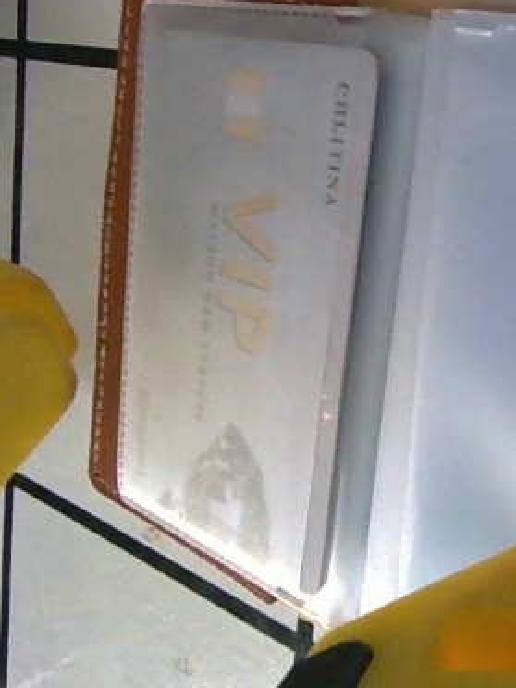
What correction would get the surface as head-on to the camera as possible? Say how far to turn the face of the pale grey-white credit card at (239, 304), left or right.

turn it 52 degrees right

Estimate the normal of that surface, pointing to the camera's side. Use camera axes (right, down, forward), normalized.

[-0.77, 0.11, -0.62]

